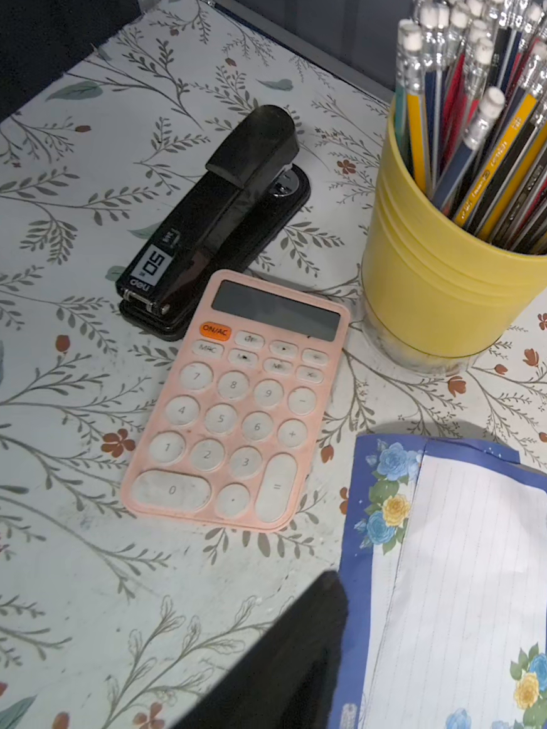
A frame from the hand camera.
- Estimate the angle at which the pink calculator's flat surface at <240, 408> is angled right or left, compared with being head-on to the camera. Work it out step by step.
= Normal (right, down, forward): (-0.06, -0.31, -0.95)
Result: 7 degrees left.
